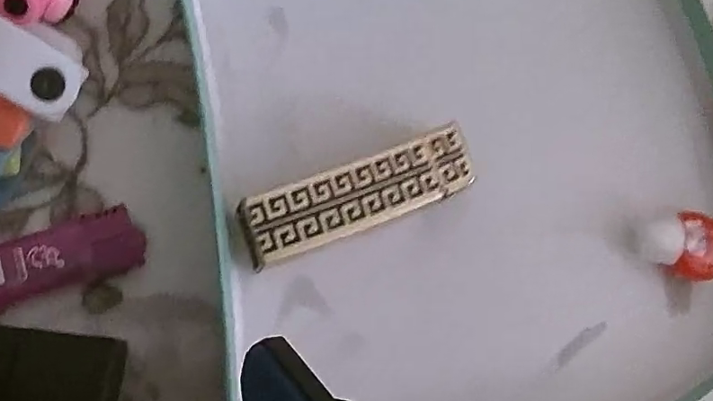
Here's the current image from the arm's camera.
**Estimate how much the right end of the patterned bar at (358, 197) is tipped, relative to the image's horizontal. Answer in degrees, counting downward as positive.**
-22

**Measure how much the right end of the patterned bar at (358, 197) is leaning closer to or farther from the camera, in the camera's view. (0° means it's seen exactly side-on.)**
farther from the camera by 24°

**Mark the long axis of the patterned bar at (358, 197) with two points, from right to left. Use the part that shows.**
(468, 150) and (244, 239)

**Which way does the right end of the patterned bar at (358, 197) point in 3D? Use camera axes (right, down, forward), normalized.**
(0.87, -0.31, 0.38)

